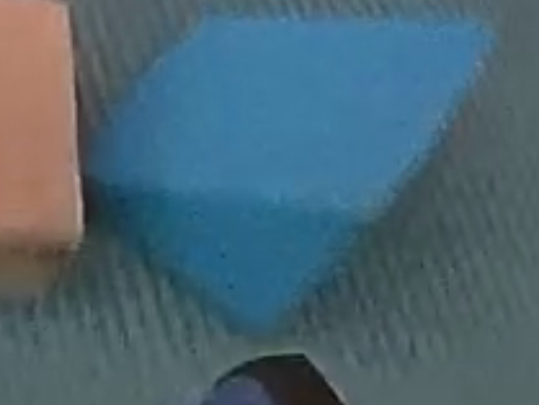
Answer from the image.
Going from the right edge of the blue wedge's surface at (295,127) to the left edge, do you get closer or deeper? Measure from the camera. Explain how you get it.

Normal (right, down, forward): [-0.24, -0.67, -0.70]
Result: deeper

